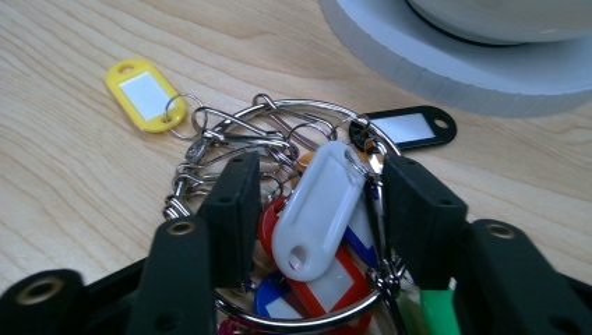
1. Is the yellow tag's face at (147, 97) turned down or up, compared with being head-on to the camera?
up
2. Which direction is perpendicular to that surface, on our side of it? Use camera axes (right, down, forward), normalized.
x=0.07, y=-0.48, z=-0.88
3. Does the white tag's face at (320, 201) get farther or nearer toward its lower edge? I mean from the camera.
nearer
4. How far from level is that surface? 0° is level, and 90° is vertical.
4°
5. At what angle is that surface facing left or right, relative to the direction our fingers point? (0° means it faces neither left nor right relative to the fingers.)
right by 8°
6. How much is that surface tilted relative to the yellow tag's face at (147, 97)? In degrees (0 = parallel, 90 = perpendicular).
4°
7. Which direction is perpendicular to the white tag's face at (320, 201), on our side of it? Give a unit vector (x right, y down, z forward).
x=0.11, y=-0.42, z=-0.90
